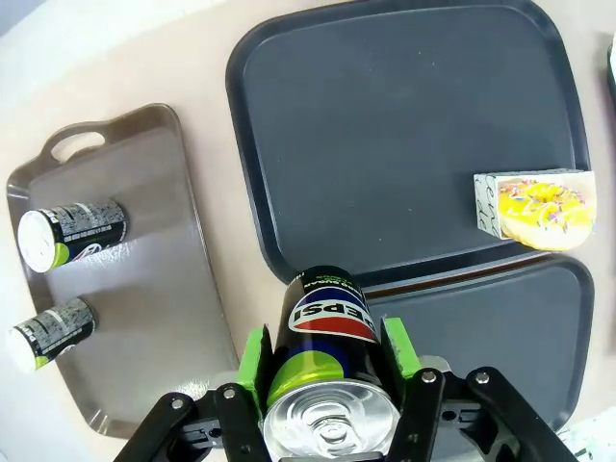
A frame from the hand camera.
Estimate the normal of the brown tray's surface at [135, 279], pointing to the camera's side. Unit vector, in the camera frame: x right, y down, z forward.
[-0.10, 0.18, -0.98]
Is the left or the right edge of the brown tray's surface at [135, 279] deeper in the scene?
Left
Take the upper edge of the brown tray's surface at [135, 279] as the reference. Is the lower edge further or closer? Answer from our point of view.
Further
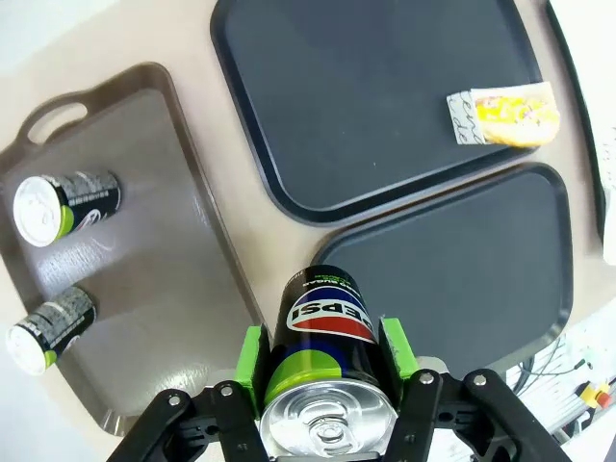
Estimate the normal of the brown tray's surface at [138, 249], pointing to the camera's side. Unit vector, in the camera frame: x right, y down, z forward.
[0.08, 0.23, -0.97]
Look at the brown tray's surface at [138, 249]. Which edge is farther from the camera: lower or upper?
Lower
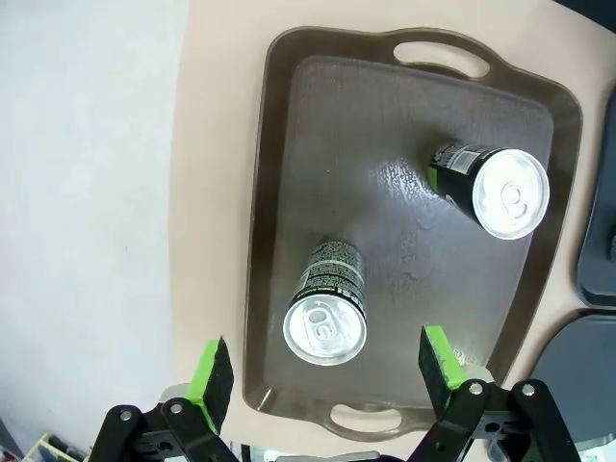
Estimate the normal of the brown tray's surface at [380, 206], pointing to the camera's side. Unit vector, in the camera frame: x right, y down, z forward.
[-0.10, 0.29, -0.95]
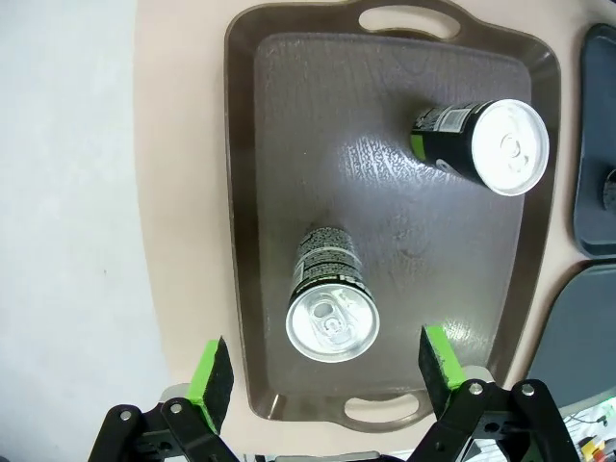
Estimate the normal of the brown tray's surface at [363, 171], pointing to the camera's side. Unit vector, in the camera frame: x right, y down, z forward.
[0.01, 0.31, -0.95]
